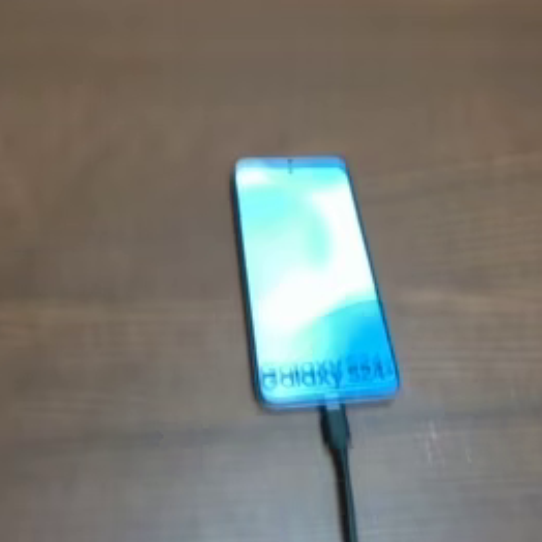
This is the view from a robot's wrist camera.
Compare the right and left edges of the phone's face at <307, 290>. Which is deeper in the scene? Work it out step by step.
Normal (right, down, forward): x=0.11, y=-0.54, z=-0.84
Result: the right edge

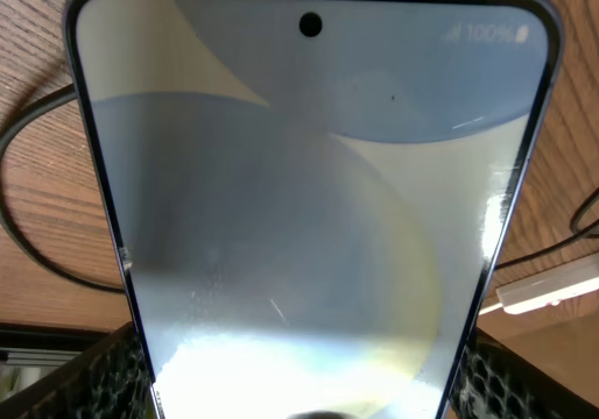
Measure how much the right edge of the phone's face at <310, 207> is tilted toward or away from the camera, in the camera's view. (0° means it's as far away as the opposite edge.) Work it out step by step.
Normal (right, down, forward): x=-0.06, y=0.43, z=-0.90
Result: 2 degrees toward the camera

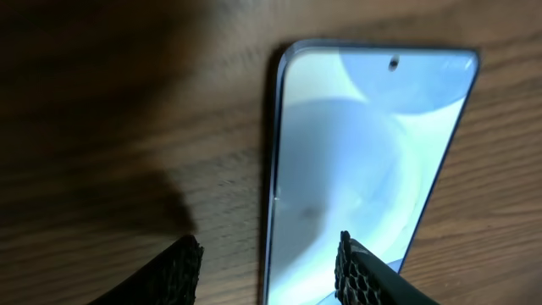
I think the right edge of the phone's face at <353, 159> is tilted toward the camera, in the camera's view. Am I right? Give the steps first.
Normal (right, down, forward): x=0.28, y=0.48, z=-0.83
Result: no

